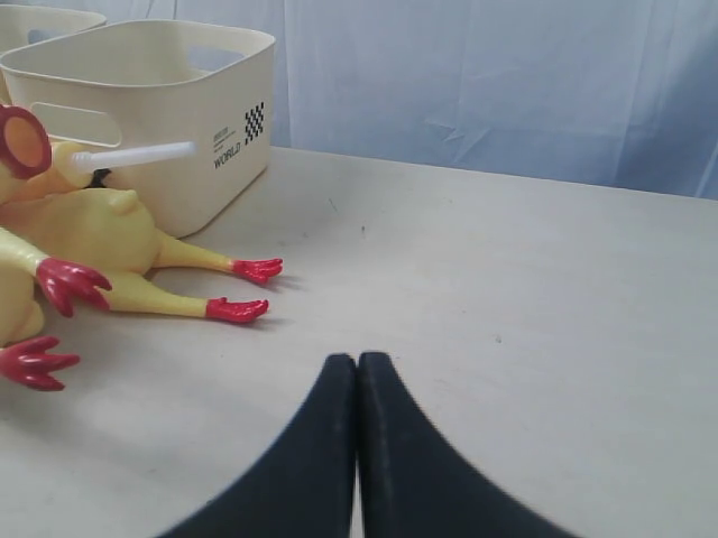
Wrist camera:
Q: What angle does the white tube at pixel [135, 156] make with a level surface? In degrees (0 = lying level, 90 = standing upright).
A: 11 degrees
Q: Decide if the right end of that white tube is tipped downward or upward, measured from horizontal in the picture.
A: upward
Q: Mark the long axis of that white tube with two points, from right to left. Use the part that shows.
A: [195, 147] and [71, 165]
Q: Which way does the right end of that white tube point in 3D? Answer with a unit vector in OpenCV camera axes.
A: (0.99, -0.14, -0.04)
